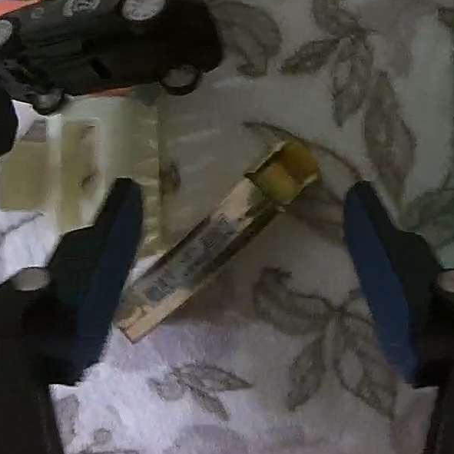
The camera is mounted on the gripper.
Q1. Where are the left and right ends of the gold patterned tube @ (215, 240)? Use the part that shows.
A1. (118, 328) and (310, 146)

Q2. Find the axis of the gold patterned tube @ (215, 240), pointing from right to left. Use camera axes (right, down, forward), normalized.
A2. x=-0.70, y=0.69, z=0.17

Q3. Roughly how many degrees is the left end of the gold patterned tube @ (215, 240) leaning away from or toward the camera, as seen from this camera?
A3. away from the camera by 13°

